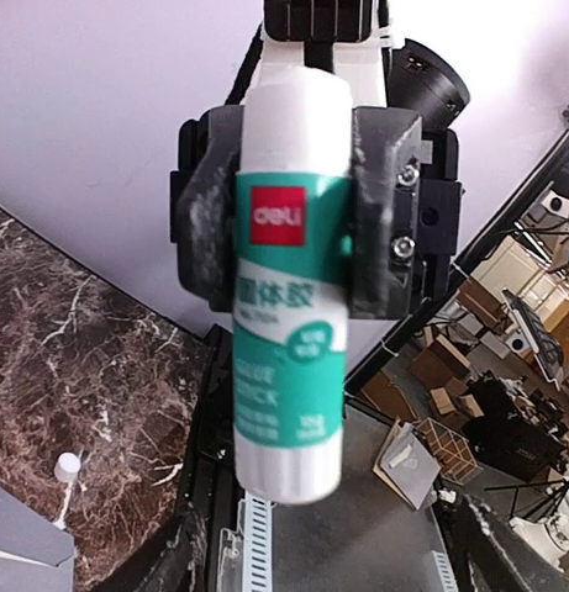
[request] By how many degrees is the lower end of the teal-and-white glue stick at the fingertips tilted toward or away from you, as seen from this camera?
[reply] 12° away
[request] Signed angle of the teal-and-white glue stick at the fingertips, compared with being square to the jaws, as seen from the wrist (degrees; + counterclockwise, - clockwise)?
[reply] -3
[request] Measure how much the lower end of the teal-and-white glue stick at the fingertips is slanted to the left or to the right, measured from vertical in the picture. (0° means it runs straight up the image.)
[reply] 1° left
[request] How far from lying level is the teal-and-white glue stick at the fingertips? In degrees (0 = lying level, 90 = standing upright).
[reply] 52°
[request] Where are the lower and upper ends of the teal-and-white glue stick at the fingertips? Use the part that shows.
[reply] (290, 503) and (295, 66)
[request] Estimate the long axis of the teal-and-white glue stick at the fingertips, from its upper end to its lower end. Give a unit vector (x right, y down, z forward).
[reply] x=-0.01, y=0.98, z=0.18
